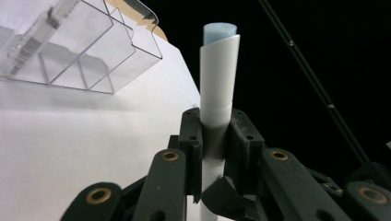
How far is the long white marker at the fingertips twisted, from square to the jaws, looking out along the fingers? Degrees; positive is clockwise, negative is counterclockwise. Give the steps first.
Ends: lower (210, 191); upper (220, 22)
Axis, upper to lower (right, down, forward): x=-0.01, y=0.90, z=0.44
Fingers: x=0.00, y=-0.32, z=0.95
Result: 0
